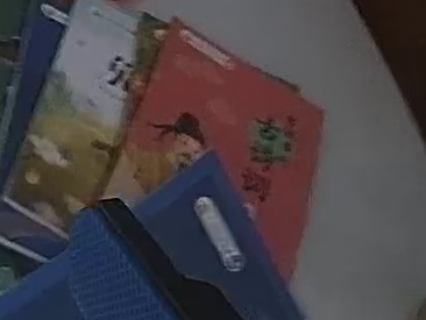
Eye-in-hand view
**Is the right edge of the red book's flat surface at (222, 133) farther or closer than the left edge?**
farther

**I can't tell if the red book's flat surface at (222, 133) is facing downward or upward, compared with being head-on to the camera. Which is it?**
up

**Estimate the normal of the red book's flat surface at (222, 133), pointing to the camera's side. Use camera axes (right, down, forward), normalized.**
x=0.56, y=-0.49, z=-0.67

